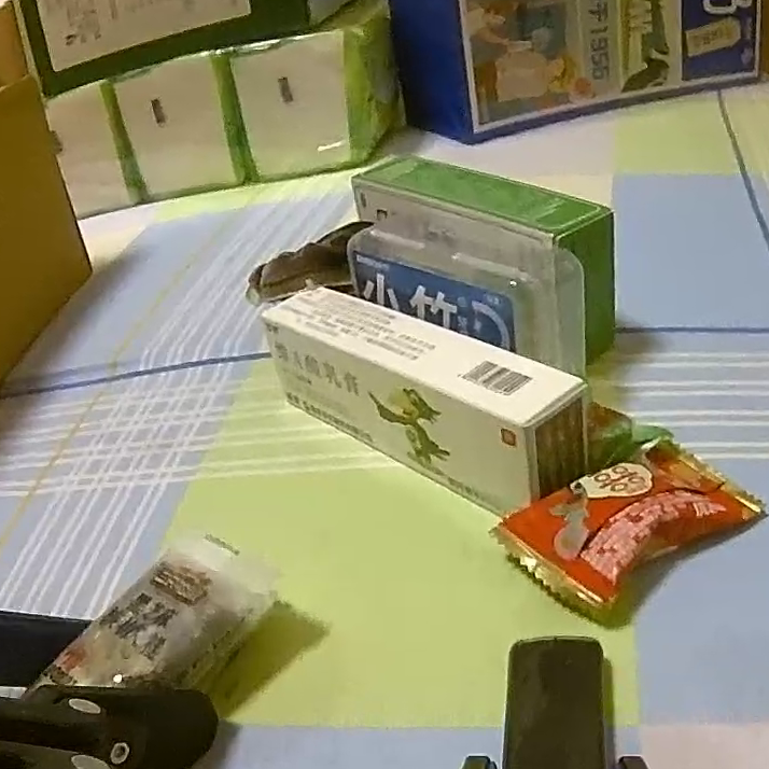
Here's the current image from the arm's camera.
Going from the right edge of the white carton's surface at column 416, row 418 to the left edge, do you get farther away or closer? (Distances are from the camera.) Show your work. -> Normal (right, down, forward): [-0.74, 0.45, -0.49]
Result: farther away
